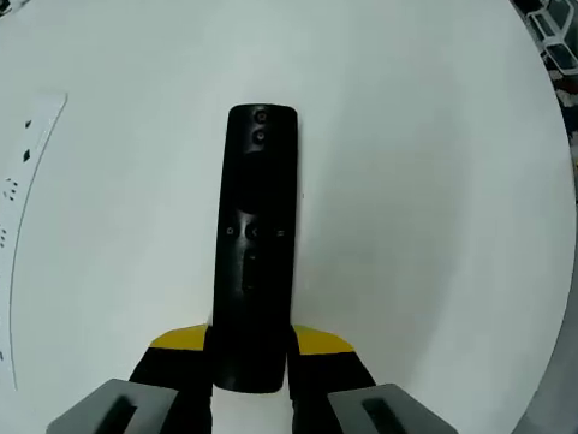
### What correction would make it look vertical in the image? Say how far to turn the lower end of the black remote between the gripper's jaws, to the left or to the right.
Turn it 4 degrees right

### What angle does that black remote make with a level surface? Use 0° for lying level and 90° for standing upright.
1 degree

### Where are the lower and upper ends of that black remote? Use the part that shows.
x=245, y=392 and x=265, y=104

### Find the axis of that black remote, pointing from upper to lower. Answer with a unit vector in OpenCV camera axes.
(-0.05, 0.99, -0.09)

